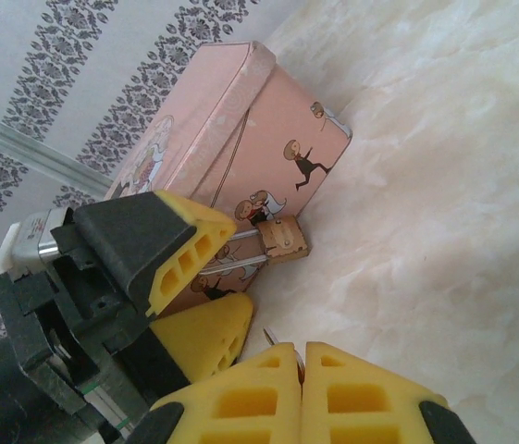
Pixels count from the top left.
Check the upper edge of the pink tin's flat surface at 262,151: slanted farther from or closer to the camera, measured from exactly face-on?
Closer
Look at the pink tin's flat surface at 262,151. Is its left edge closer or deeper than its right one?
Closer
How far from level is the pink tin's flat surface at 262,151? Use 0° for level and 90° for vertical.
89 degrees
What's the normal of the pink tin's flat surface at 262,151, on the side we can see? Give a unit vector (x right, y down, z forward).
[0.30, 0.44, -0.85]
